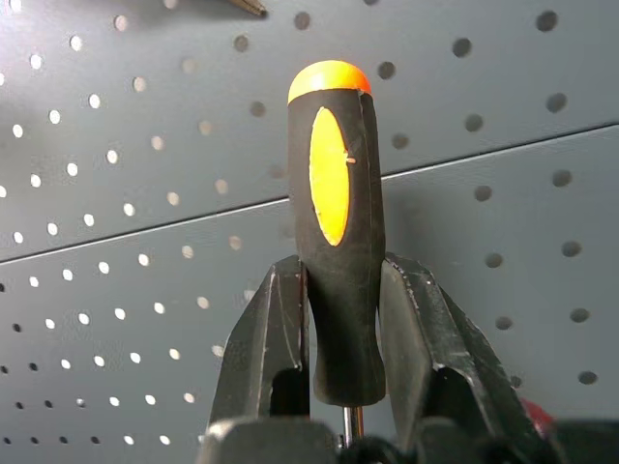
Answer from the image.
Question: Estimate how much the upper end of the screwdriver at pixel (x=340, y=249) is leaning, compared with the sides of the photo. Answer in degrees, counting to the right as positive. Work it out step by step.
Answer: Ends: upper (x=325, y=61); lower (x=355, y=444)
Result: -4

